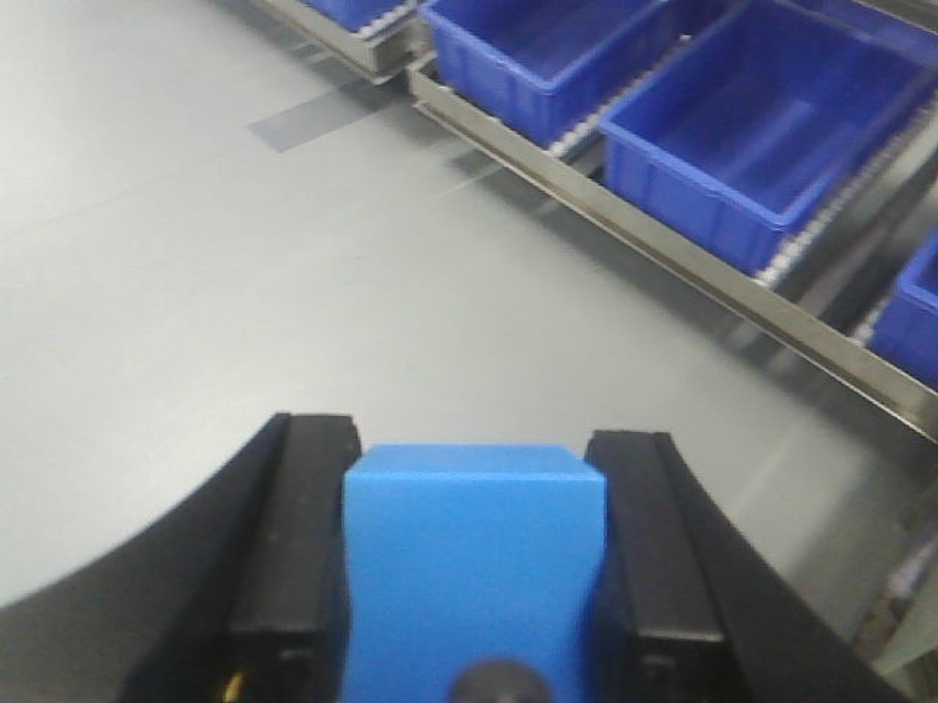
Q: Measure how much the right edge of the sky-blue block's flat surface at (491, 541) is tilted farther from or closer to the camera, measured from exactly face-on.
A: 4° farther from the camera
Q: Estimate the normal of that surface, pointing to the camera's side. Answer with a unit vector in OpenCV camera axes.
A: (0.04, -0.01, -1.00)
